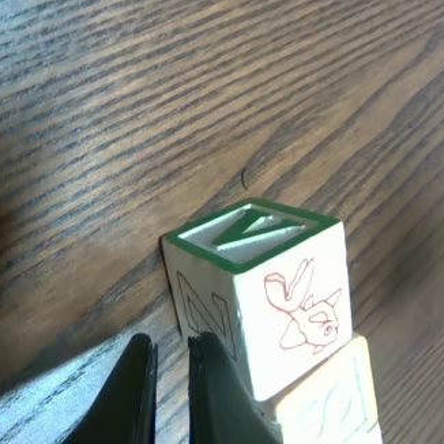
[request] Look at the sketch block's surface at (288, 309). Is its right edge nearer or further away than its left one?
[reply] further away
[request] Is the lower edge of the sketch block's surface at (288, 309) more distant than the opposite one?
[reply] yes
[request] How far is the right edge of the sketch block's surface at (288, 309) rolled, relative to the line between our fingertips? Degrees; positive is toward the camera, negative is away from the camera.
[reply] -28
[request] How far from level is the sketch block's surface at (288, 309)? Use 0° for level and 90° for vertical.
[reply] 3 deg
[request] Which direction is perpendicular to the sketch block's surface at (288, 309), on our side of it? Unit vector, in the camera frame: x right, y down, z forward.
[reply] [0.57, 0.19, -0.80]
